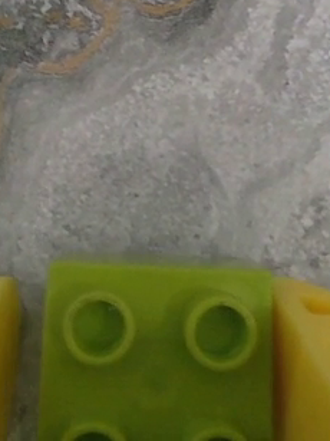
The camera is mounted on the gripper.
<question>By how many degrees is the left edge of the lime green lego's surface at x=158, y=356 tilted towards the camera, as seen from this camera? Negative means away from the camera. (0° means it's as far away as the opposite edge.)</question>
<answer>1</answer>
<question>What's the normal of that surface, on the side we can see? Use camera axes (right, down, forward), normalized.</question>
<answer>x=0.02, y=0.01, z=-1.00</answer>
